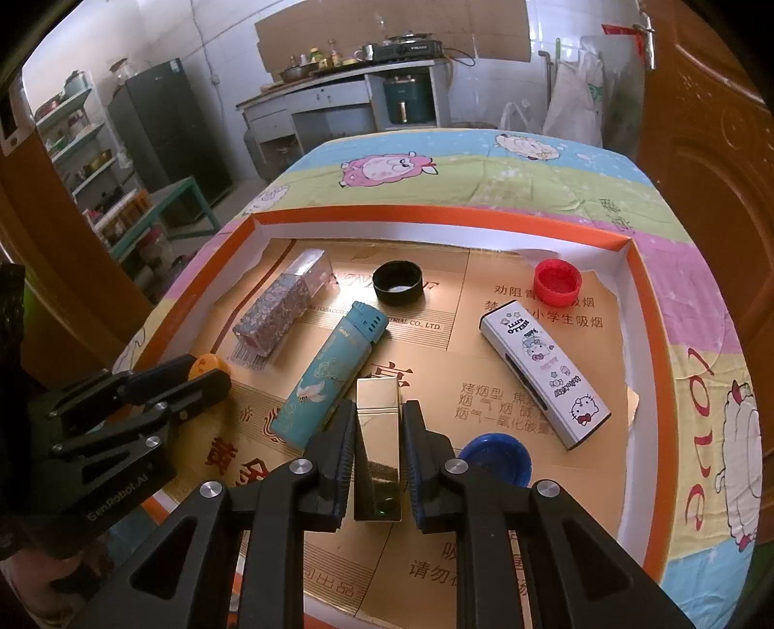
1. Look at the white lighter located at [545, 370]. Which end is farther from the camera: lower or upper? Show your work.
Ends: upper [494, 306]; lower [590, 436]
Axis, lower to upper (right, down, forward): x=-0.38, y=-0.68, z=0.63
Result: The upper end.
